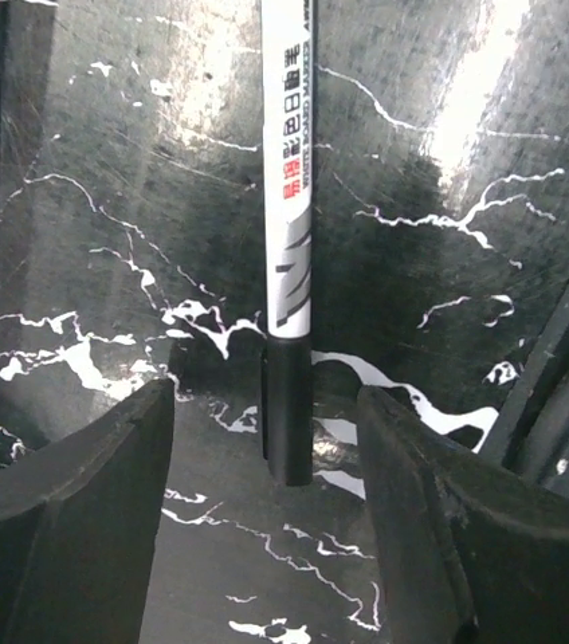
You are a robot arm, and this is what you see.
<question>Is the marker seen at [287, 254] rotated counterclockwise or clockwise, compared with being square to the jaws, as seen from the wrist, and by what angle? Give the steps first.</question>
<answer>Ends: upper [290, 0]; lower [284, 486]
Axis, lower to upper (right, down, forward): [0.01, -0.93, -0.36]
Fingers: [-0.01, -0.76, 0.65]
Result: 0 degrees</answer>
